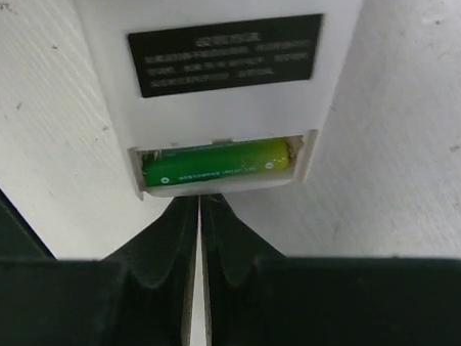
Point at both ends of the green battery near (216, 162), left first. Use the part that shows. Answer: (142, 173) and (289, 151)
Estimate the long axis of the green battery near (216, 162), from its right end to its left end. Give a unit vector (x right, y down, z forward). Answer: (-0.98, 0.15, -0.09)
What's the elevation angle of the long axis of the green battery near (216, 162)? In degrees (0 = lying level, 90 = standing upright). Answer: 24°
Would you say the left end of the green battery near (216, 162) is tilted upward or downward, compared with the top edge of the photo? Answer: Downward
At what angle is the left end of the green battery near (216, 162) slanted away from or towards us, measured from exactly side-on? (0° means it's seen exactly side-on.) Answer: Towards us by 4°
